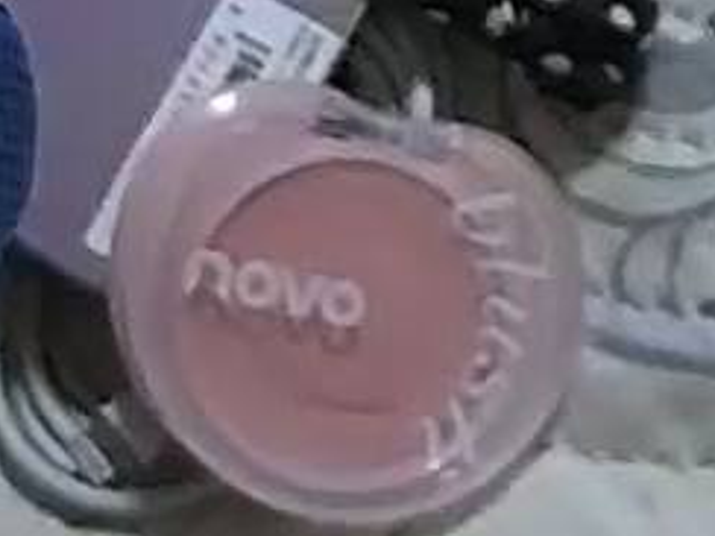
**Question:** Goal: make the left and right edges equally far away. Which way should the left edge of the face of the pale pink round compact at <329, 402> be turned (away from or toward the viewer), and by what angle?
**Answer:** turn it 15° away from the viewer

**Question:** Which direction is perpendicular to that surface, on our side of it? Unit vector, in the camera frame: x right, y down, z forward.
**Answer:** x=0.27, y=0.04, z=-0.96

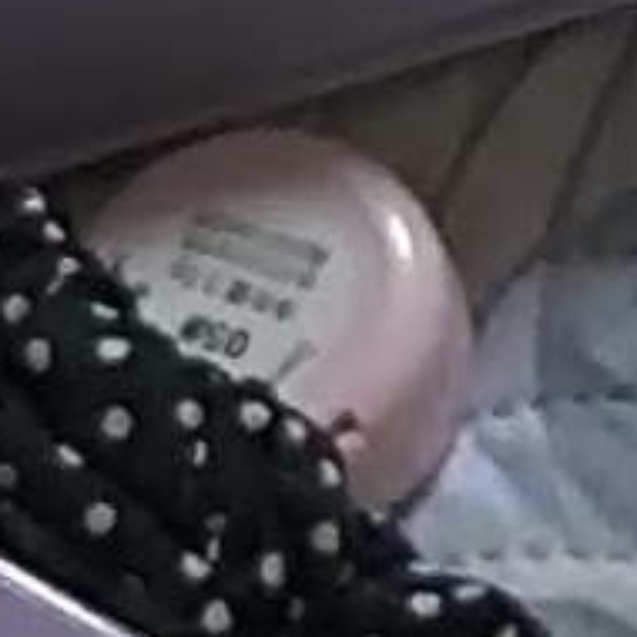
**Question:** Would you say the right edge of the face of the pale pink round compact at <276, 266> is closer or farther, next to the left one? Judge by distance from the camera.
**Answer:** closer

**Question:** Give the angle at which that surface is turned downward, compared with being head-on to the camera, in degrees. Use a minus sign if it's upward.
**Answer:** -27

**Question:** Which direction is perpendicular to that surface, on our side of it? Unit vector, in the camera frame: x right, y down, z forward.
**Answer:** x=-0.24, y=-0.42, z=-0.88

